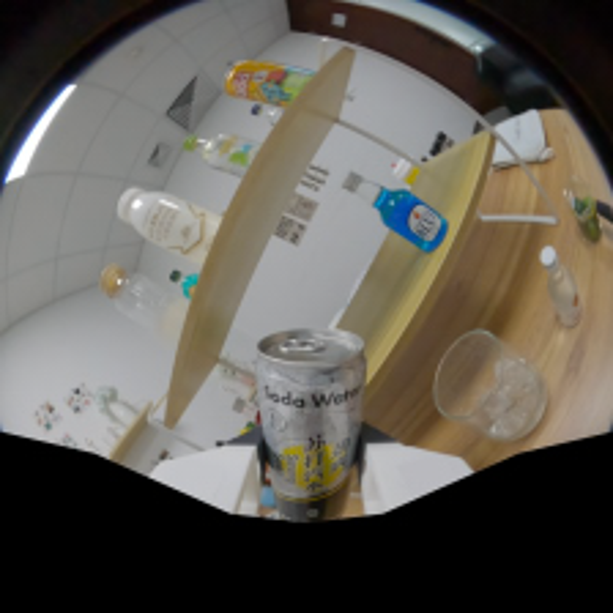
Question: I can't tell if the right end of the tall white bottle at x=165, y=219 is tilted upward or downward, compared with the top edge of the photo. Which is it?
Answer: Downward

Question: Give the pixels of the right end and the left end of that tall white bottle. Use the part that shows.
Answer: x=213, y=242 and x=119, y=199

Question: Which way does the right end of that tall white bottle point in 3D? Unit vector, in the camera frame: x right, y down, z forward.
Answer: [0.89, 0.45, 0.05]

